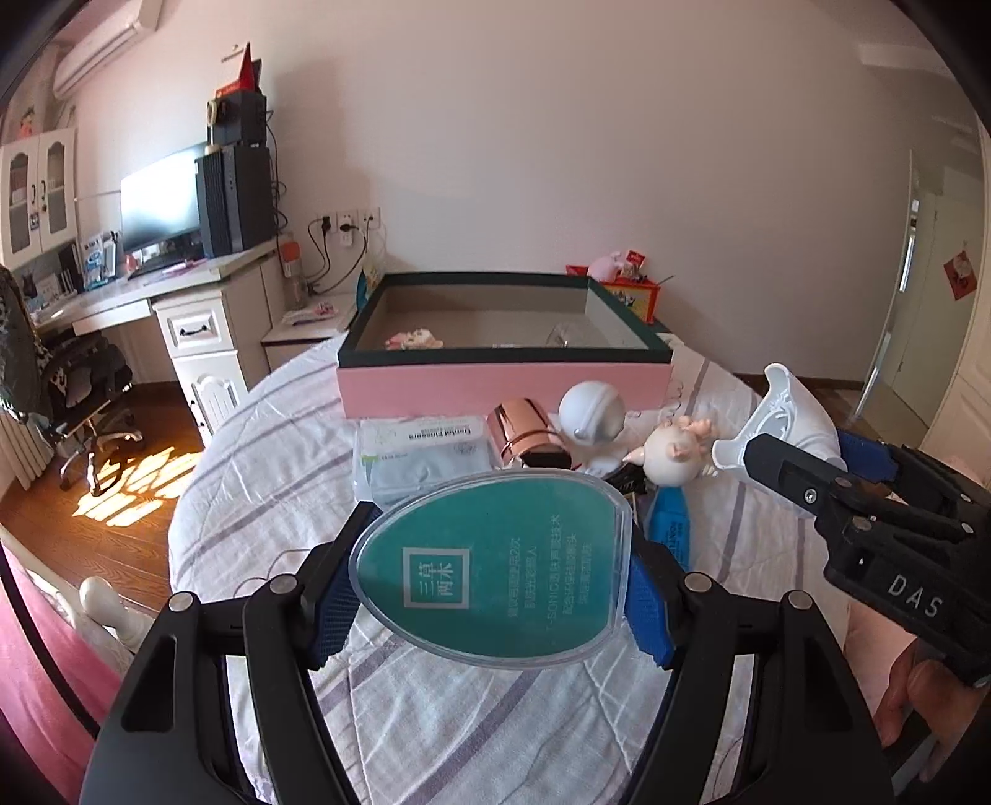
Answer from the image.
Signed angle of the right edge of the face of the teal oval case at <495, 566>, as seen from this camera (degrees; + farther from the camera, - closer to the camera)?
3
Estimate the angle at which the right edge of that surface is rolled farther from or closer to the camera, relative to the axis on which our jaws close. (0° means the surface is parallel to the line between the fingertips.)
1 degree farther
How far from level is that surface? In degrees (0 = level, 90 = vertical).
34 degrees
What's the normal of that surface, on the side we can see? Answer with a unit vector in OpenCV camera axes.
[0.06, -0.39, -0.92]
